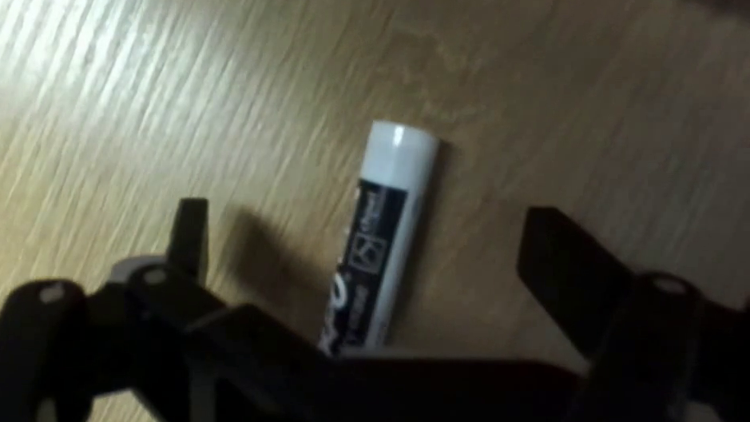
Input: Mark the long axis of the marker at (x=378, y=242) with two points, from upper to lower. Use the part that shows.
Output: (x=406, y=125) and (x=350, y=361)
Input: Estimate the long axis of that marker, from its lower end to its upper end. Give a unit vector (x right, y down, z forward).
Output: (0.23, -0.97, -0.11)
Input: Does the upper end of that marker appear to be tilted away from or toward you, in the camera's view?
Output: Toward
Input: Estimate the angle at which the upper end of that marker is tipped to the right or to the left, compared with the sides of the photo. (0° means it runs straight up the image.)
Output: 13 deg right
